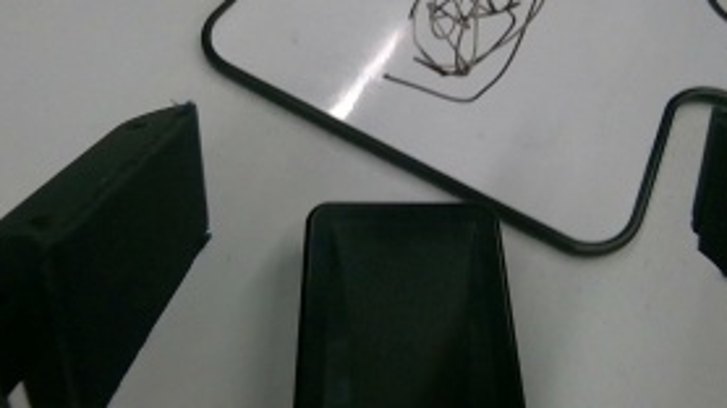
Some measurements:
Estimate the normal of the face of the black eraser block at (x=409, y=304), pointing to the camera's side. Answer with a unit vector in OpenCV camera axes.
x=0.01, y=-0.42, z=-0.91
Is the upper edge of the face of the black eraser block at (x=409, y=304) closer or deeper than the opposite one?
Deeper
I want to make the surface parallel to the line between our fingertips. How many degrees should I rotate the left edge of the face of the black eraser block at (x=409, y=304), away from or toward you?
Turn it 4° away from me
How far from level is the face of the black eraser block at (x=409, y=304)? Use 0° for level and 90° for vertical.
1°
